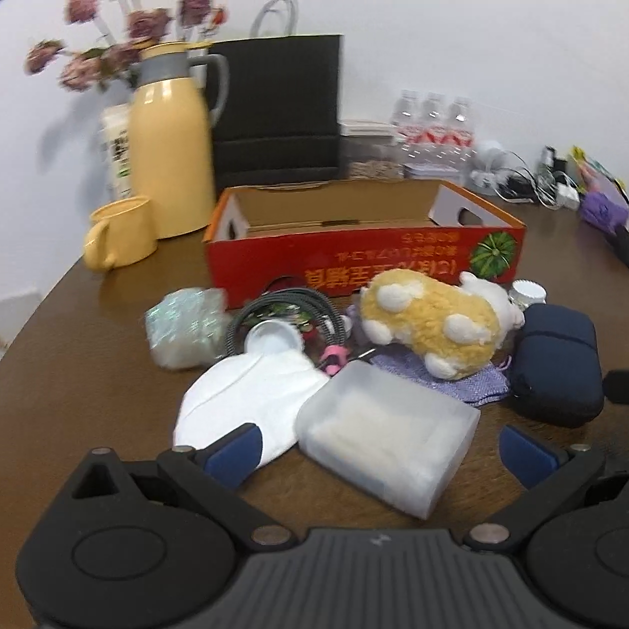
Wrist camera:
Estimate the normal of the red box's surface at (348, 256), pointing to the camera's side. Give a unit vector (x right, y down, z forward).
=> x=0.13, y=0.56, z=-0.82
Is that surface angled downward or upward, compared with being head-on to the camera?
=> down
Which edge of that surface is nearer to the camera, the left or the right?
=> left
